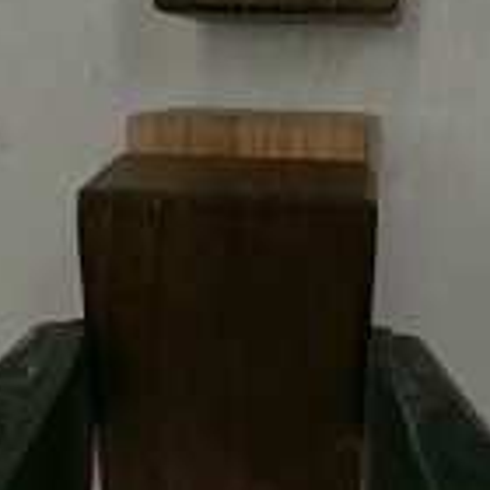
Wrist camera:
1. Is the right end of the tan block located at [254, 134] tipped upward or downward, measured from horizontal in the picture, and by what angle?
2 degrees downward
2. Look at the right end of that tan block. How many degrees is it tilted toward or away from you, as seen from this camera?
14 degrees toward me
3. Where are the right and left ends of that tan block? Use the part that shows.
[380, 140] and [127, 129]
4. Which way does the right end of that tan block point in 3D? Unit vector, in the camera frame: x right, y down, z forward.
[0.97, 0.06, -0.24]
